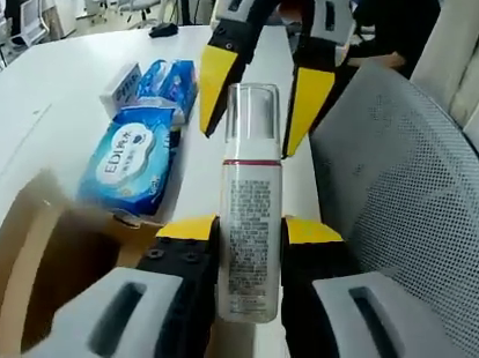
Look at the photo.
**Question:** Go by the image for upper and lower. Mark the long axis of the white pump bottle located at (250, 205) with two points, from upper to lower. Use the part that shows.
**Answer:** (254, 83) and (247, 323)

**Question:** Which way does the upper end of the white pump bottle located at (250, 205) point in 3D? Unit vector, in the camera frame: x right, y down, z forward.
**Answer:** [0.04, -0.99, 0.13]

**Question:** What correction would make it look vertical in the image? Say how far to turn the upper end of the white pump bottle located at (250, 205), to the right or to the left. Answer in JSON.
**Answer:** {"turn": "left", "degrees": 2}

